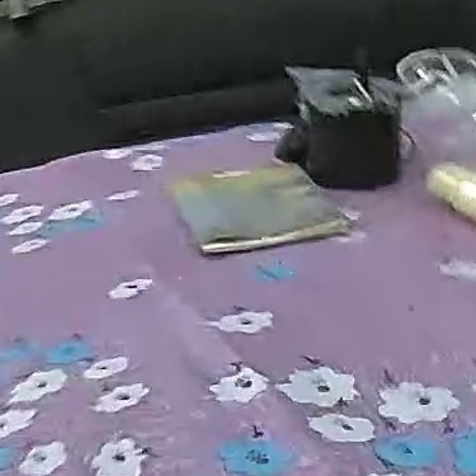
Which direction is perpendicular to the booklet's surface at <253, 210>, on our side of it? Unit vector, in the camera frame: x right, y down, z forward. (-0.08, -0.91, -0.41)
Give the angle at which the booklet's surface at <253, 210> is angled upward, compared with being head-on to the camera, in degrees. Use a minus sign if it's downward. 68
